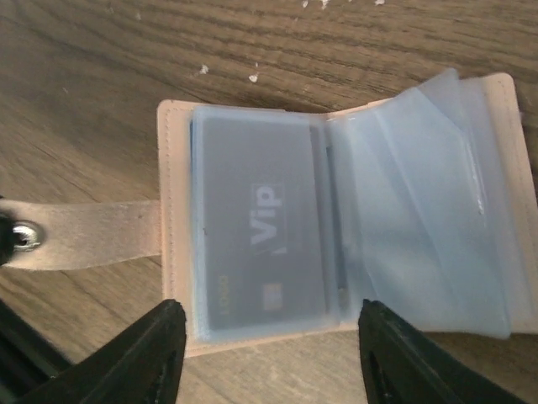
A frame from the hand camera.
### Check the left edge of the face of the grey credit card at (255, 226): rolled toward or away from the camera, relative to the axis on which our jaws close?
toward the camera

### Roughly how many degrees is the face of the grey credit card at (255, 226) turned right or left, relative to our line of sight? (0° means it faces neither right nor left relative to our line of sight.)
15° right

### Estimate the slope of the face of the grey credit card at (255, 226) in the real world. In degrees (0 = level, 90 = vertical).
36°

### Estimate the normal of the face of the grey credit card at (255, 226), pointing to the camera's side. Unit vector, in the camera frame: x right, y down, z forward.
(0.30, -0.14, -0.94)

